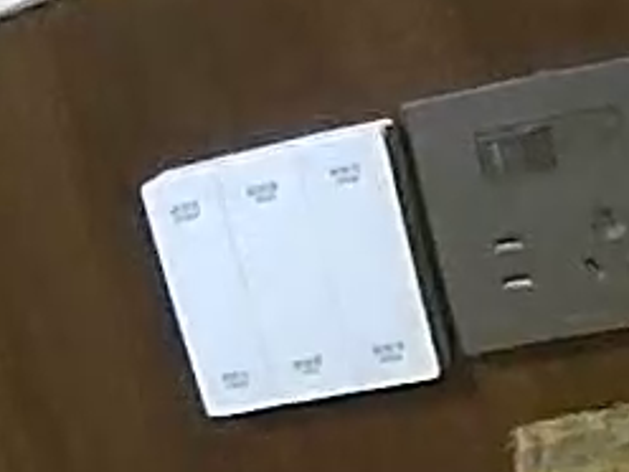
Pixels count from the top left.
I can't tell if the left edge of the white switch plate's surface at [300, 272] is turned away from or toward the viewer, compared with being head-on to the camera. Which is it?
away
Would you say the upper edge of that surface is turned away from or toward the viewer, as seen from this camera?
toward
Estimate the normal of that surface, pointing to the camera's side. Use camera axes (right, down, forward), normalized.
x=-0.34, y=0.31, z=-0.89
